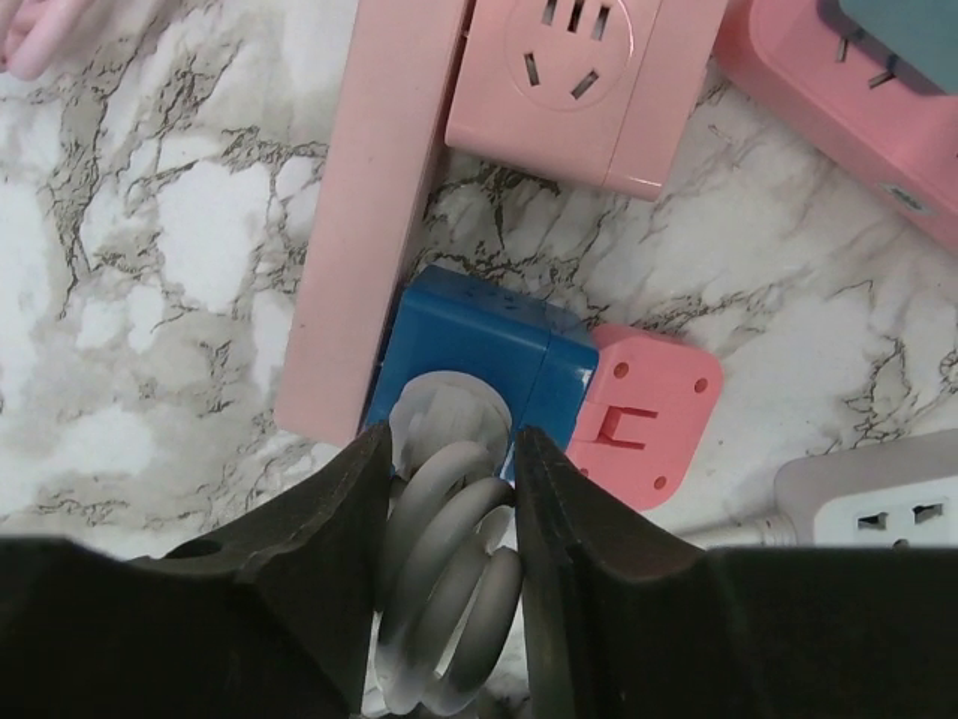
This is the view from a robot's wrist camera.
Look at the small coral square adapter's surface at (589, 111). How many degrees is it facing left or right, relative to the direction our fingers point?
Left by 3°.
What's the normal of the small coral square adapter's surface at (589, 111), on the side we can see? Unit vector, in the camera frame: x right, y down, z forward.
[-0.06, 0.27, -0.96]
